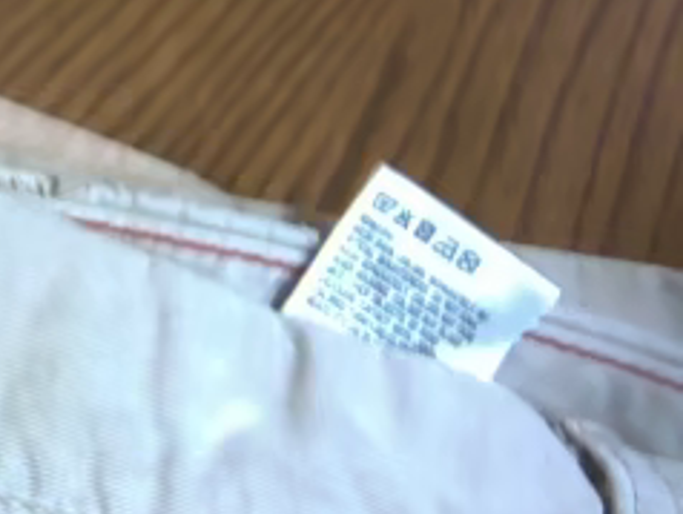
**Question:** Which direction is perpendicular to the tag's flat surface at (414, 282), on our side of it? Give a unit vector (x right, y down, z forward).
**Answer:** [0.45, 0.38, -0.81]

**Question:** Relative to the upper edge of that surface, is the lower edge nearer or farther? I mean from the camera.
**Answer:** Farther.

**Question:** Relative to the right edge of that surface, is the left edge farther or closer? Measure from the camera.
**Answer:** Closer.

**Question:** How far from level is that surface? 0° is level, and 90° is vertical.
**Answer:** 42°.

